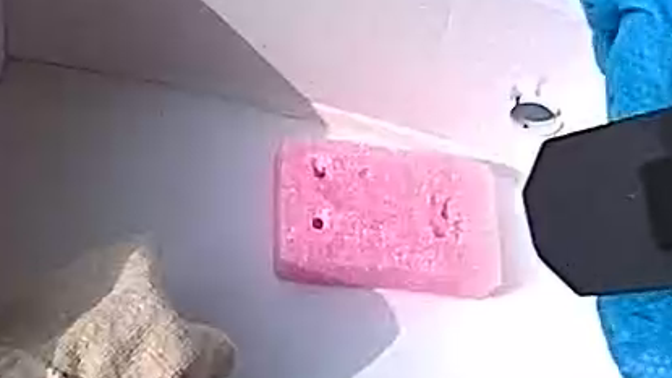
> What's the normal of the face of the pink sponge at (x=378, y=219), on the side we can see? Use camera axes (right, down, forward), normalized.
x=0.22, y=-0.45, z=-0.87
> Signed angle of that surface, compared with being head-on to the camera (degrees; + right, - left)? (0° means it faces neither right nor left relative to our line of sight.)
17
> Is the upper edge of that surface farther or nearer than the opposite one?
farther
